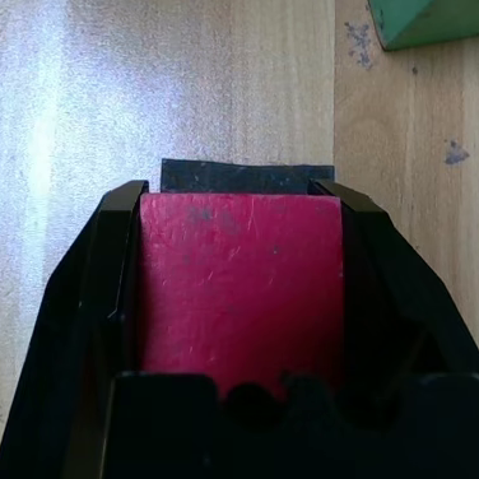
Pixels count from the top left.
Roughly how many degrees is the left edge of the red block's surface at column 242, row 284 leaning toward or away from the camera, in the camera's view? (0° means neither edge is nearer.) toward by 8°
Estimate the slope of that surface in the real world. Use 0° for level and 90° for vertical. 5°
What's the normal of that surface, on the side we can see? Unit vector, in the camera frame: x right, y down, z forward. (0.13, -0.08, -0.99)
